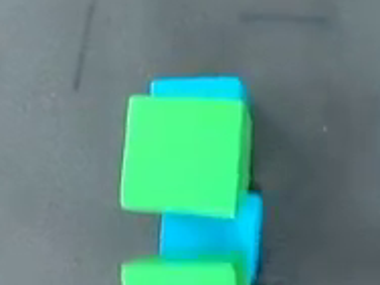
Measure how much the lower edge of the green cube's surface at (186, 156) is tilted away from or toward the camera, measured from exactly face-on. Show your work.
Normal (right, down, forward): (-0.21, -0.11, -0.97)
Result: Toward the camera by 4°.

